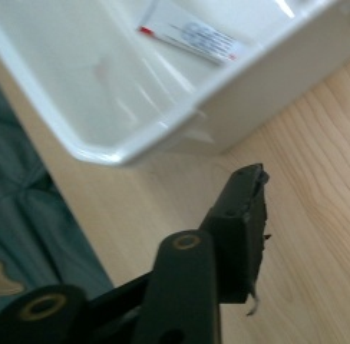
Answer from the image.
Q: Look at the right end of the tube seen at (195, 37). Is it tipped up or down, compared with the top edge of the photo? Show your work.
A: Ends: right (242, 56); left (142, 16)
Result: Down.
